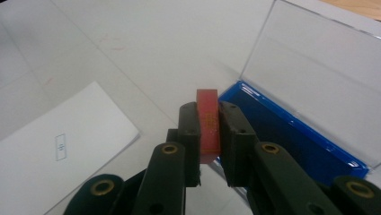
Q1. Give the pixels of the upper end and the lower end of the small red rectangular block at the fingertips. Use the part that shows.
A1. (206, 89) and (211, 163)

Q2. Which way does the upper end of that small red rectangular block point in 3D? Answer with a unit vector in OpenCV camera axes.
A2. (-0.02, -0.88, 0.48)

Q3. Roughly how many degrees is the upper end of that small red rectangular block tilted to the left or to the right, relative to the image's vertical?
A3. left by 4 degrees

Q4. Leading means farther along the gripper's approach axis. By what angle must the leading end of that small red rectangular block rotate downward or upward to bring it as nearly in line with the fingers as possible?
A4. turn it down by 43 degrees

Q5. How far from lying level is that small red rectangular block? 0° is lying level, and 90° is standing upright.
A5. 4 degrees

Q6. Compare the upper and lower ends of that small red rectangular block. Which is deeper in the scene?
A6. upper

